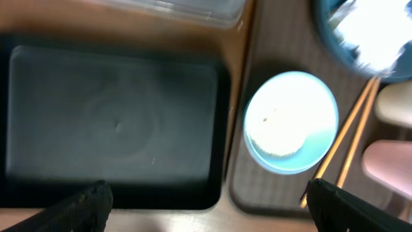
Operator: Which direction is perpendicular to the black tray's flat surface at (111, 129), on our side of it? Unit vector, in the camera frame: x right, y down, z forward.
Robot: [0.14, 0.07, -0.99]
